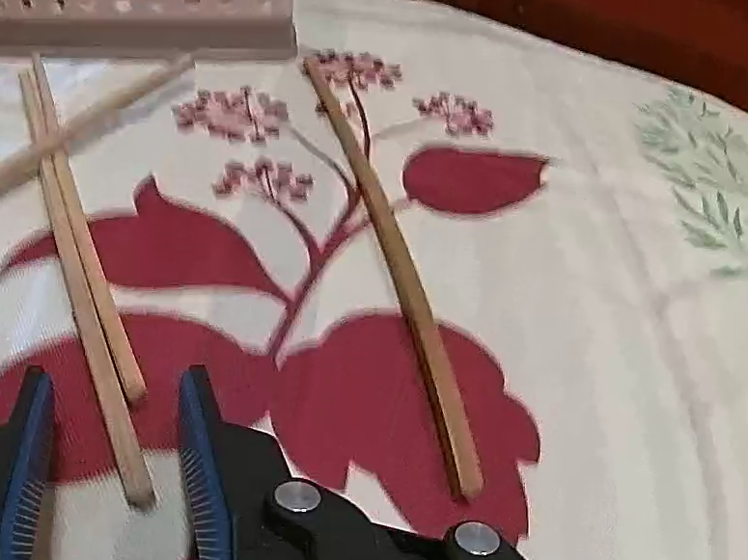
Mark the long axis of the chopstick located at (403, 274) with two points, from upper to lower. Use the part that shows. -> (308, 56) and (472, 499)
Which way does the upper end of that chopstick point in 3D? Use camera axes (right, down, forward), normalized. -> [-0.22, -0.66, 0.71]
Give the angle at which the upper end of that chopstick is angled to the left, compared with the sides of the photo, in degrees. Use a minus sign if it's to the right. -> 20
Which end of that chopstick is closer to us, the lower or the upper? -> lower
